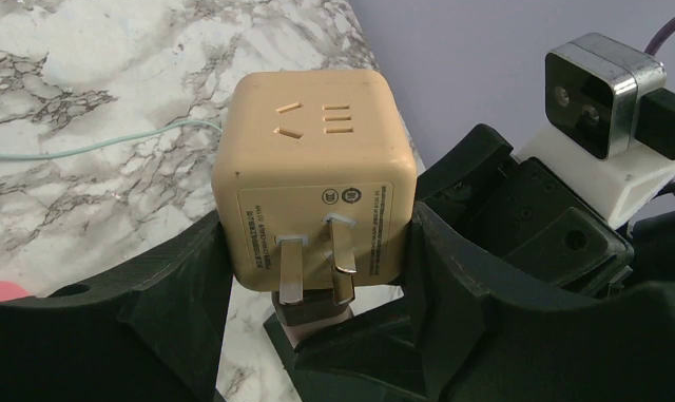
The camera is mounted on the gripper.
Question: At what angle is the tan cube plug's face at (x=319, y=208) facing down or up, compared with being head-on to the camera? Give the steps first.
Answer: Normal (right, down, forward): x=0.06, y=0.66, z=-0.75
Result: 42° down

